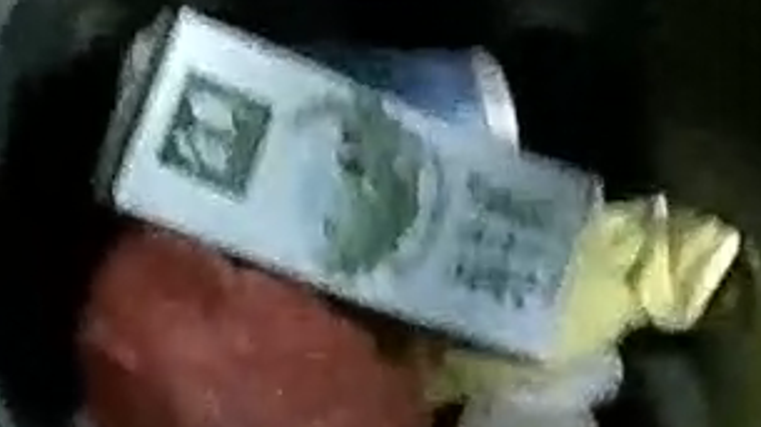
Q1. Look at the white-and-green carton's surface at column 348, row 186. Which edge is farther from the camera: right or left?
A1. Right

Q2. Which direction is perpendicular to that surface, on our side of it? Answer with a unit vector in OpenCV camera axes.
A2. (0.36, -0.01, -0.93)

